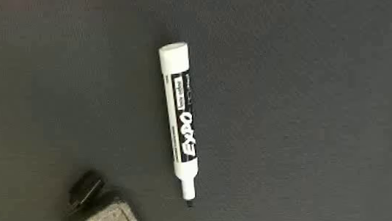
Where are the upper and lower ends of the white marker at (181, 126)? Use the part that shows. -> (172, 43) and (189, 205)
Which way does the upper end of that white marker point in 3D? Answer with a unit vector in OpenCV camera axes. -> [-0.12, -0.95, -0.29]
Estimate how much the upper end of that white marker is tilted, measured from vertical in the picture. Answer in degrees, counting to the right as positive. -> -6
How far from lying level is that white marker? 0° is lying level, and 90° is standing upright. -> 2°
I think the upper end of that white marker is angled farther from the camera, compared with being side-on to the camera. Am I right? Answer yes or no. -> no
